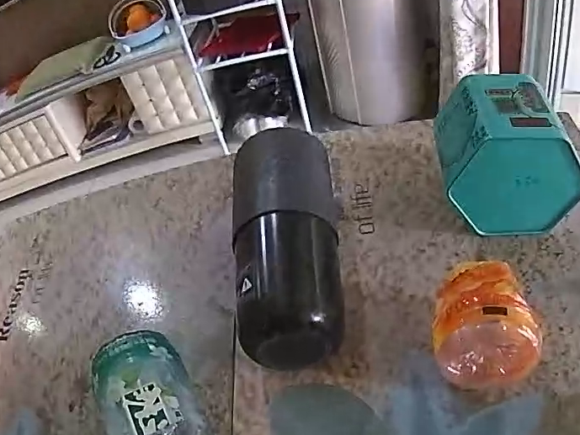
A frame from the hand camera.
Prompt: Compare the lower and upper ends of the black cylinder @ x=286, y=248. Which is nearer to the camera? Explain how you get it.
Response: Ends: lower x=297, y=369; upper x=277, y=129
Axis, upper to lower (right, down, forward): [0.07, 0.78, -0.63]
Result: The lower end

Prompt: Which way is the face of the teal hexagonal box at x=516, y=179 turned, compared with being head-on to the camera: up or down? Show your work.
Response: Normal (right, down, forward): [-0.03, 0.70, -0.71]
Result: Down

